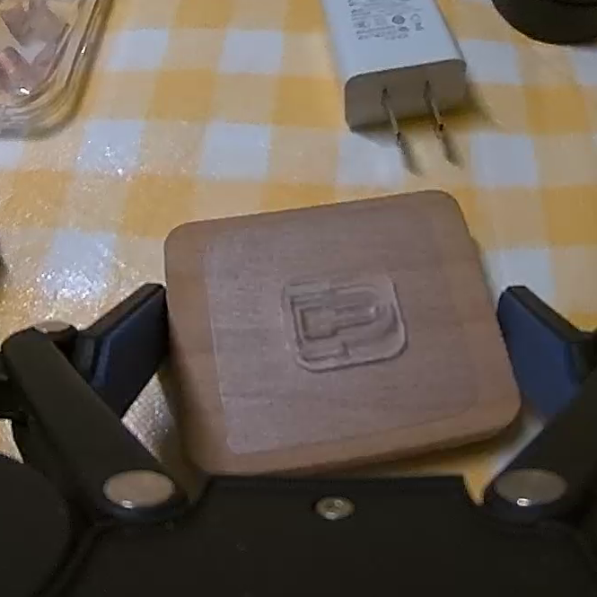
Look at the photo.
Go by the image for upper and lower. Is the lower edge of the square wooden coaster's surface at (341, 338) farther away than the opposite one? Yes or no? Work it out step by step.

Normal (right, down, forward): [-0.05, -0.41, -0.91]
Result: no

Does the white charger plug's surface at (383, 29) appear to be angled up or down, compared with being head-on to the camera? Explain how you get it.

Normal (right, down, forward): [-0.09, -0.39, -0.92]
Result: up

